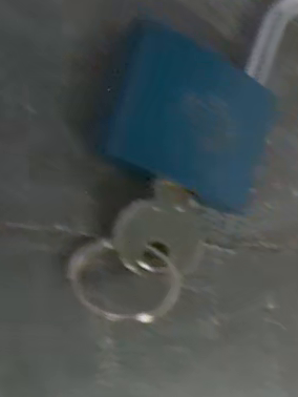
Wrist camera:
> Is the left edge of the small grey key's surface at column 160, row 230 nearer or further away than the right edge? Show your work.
Normal (right, down, forward): [0.38, 0.08, -0.92]
Result: nearer
